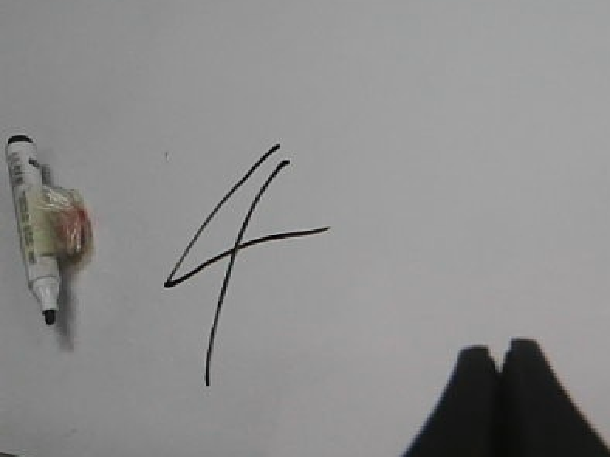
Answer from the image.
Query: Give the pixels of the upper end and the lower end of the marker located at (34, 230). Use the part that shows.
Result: (16, 135) and (52, 324)
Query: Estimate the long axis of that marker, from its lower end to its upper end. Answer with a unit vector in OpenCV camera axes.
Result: x=-0.31, y=-0.80, z=0.51
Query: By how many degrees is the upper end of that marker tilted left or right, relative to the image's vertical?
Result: left by 11 deg
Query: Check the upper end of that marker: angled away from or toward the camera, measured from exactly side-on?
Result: away from the camera
